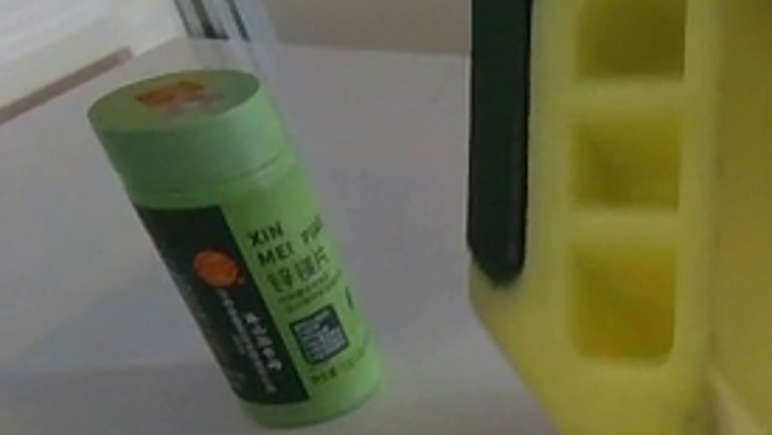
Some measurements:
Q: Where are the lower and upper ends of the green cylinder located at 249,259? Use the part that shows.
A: 321,421 and 166,75
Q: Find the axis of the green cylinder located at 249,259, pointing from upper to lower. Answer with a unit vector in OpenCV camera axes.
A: (0.25, 0.89, 0.38)
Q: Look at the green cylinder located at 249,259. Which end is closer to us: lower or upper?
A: The upper end.
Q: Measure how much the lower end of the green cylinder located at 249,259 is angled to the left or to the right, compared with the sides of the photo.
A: 24 degrees to the right.
